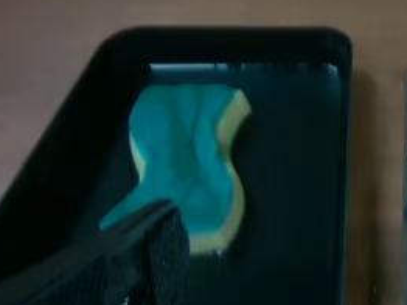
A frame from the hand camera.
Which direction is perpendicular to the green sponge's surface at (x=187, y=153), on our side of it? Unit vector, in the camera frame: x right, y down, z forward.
(-0.23, -0.59, -0.77)

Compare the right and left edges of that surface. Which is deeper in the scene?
The left edge

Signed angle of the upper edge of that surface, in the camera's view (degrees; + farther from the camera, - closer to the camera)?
38

